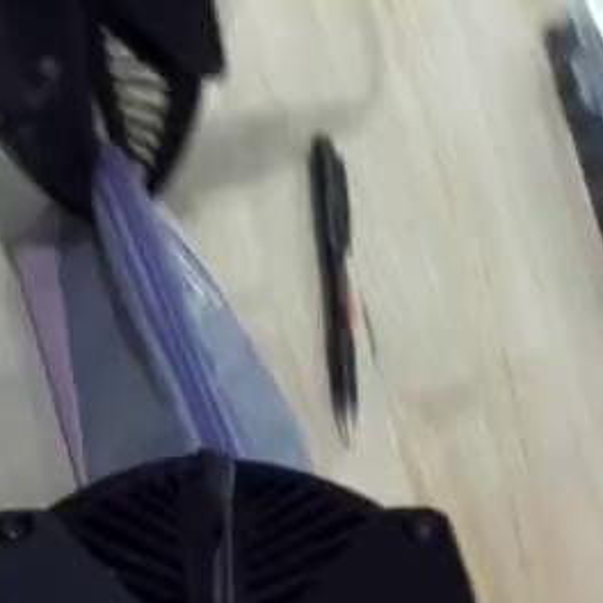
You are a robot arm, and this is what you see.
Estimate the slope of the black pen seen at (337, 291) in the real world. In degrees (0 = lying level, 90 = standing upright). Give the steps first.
Ends: upper (326, 135); lower (347, 442)
Axis, lower to upper (right, down, forward): (-0.06, -0.96, 0.29)
Up: (0.30, -0.30, -0.90)
Result: 0 degrees
